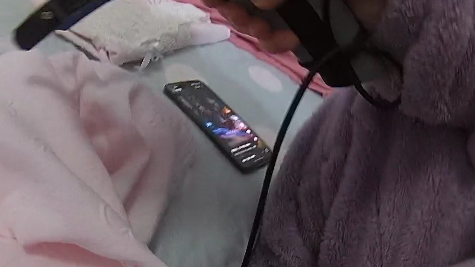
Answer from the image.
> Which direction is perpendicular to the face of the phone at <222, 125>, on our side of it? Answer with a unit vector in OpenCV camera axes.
x=0.45, y=-0.71, z=-0.55
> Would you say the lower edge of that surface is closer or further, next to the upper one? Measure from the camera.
Closer
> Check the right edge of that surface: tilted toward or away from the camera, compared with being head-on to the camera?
Away from the camera
